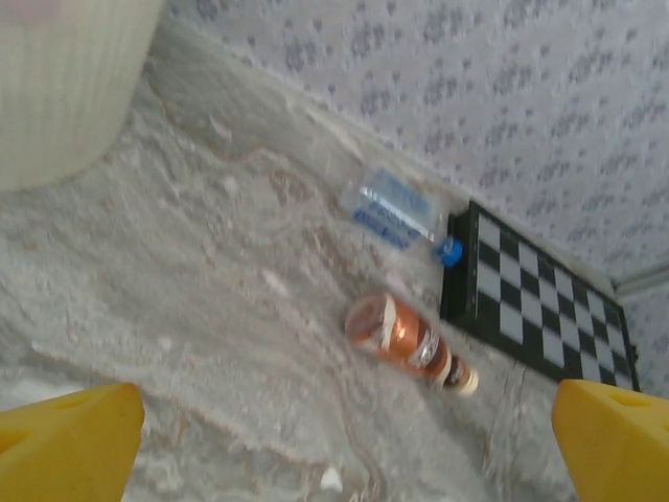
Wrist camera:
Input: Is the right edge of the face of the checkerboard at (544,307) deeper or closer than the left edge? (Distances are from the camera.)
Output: Deeper.
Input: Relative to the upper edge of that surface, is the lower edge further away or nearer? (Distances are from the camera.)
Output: Nearer.
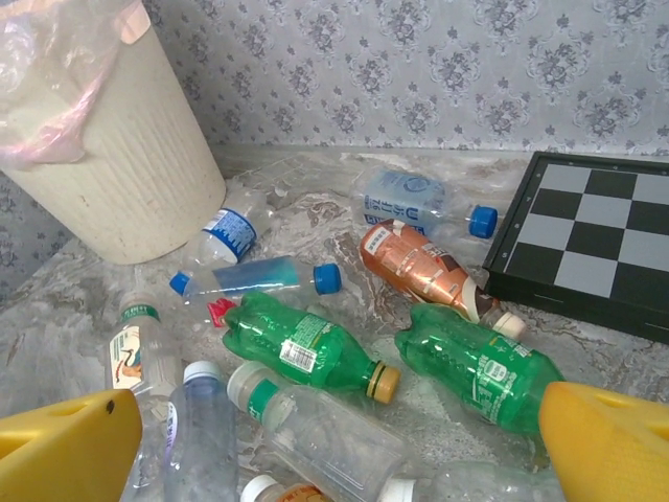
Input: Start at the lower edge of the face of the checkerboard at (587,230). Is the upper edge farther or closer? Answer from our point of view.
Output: Farther.
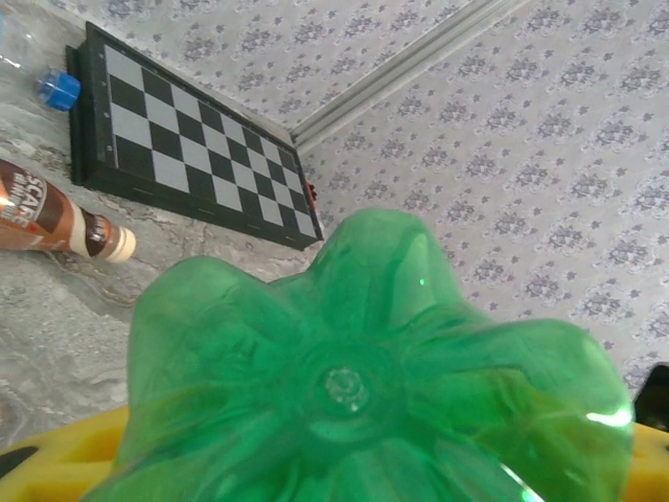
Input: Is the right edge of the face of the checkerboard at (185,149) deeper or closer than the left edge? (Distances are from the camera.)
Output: Deeper.
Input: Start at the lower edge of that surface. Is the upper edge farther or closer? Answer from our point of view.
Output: Farther.
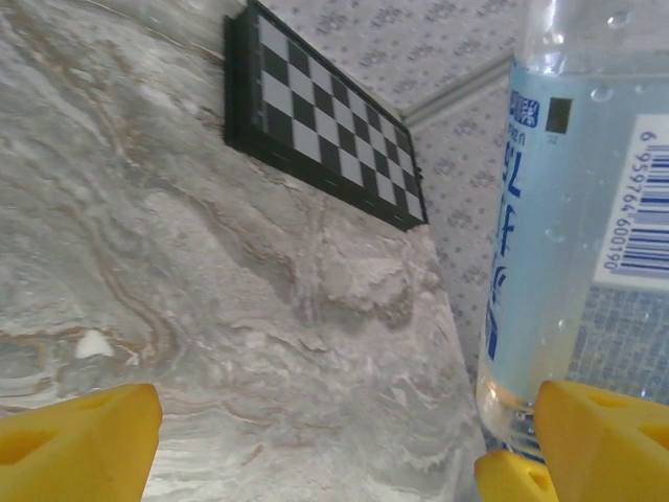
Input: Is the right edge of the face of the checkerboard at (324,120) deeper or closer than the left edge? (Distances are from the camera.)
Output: Deeper.
